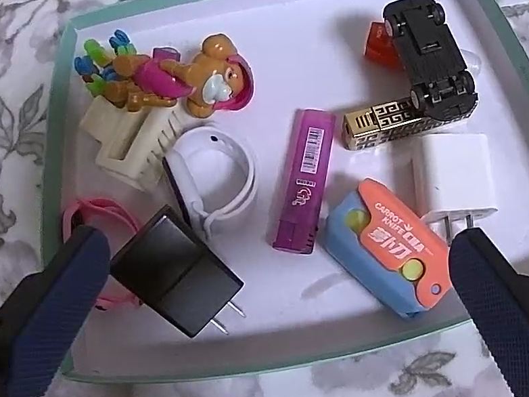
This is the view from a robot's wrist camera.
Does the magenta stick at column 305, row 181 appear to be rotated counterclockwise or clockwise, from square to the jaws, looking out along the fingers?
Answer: Clockwise
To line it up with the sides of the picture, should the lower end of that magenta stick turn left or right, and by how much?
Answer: Turn it right by 10°
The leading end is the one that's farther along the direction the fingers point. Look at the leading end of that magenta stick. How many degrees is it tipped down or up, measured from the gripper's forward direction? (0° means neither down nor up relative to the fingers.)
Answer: Up by 48°
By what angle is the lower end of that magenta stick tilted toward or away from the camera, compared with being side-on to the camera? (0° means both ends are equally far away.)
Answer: Toward by 19°
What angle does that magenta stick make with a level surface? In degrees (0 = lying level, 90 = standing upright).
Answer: 1°
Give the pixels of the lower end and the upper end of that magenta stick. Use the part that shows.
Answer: column 292, row 252 and column 317, row 109
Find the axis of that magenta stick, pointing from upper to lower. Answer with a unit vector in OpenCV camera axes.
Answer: x=-0.20, y=0.95, z=-0.25
